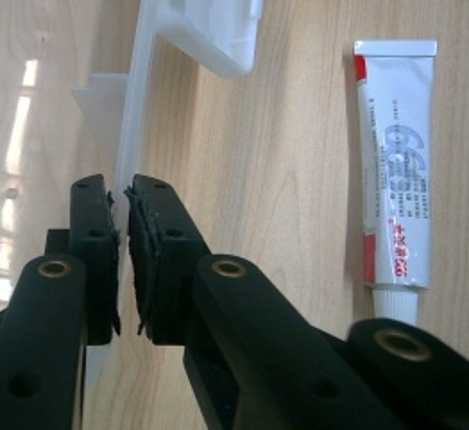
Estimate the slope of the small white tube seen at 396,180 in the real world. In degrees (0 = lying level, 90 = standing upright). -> 5 deg
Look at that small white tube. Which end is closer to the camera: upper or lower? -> lower
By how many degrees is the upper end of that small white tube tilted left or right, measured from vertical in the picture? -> left by 1 deg
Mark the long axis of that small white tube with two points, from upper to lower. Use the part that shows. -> 393,33 and 398,323
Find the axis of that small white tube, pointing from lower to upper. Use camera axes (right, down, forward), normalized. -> (0.07, -0.96, 0.26)
